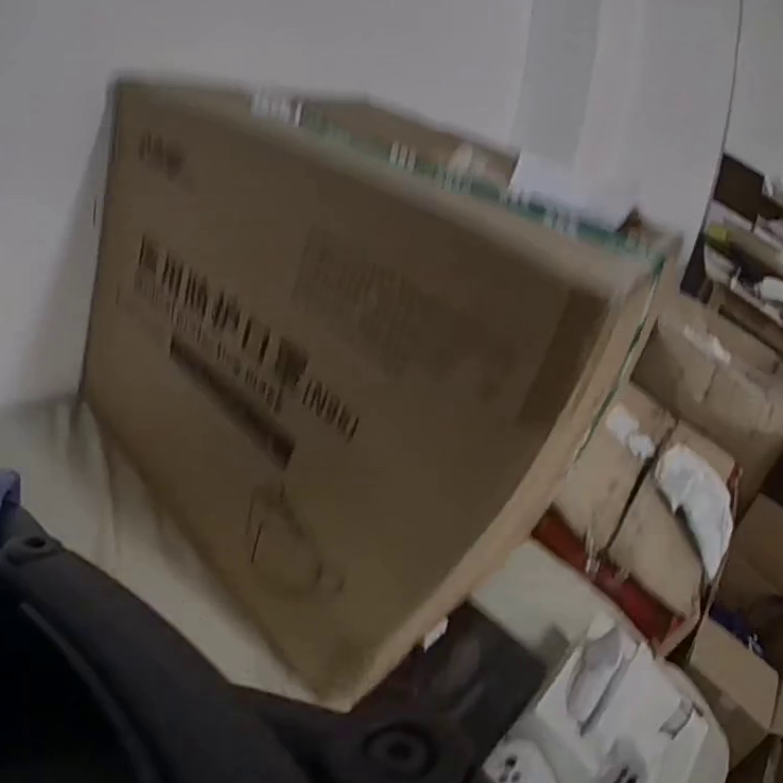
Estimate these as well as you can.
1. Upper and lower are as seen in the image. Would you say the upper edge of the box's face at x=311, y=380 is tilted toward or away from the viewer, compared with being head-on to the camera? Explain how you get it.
Normal (right, down, forward): x=-0.54, y=0.23, z=-0.81
Result: Toward the viewer
